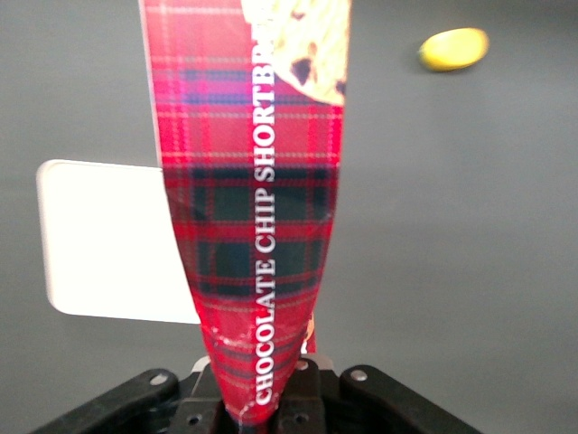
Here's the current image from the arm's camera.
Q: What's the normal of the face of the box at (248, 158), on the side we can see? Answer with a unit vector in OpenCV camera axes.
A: [0.05, 0.26, -0.97]
